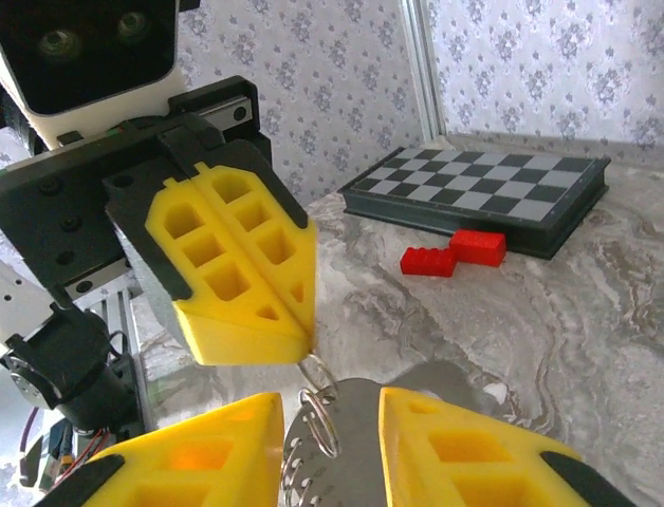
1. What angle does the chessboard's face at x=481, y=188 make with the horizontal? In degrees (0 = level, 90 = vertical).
0 degrees
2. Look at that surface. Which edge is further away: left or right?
left
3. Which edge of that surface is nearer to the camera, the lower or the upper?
lower
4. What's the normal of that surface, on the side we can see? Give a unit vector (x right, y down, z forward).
[-0.30, -0.80, -0.52]
